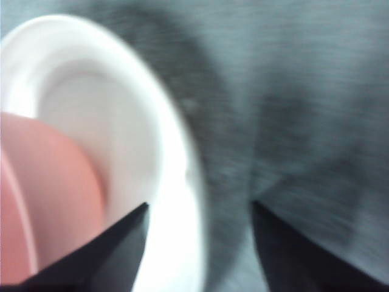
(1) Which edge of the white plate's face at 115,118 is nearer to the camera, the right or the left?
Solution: The right edge.
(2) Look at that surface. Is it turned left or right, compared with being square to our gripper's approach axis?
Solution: Left.
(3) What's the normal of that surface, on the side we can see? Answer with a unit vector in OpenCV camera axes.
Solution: [-0.56, 0.14, -0.82]
